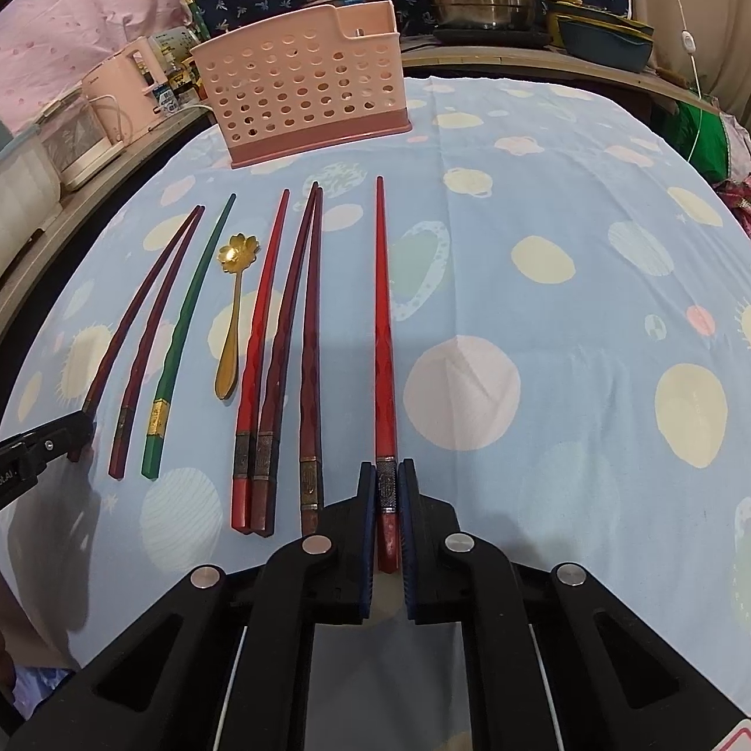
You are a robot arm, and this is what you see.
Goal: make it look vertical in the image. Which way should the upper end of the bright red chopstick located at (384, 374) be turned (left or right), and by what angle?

turn it right by 2 deg

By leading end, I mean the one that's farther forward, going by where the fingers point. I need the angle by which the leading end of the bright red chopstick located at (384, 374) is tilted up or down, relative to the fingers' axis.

up by 43 deg

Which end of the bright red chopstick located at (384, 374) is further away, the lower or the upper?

upper

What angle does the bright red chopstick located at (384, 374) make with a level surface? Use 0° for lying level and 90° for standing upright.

2 deg

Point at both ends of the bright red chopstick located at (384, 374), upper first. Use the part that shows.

(379, 176) and (390, 572)

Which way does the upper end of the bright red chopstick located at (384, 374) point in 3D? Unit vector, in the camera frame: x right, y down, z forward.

x=-0.01, y=-0.83, z=0.56

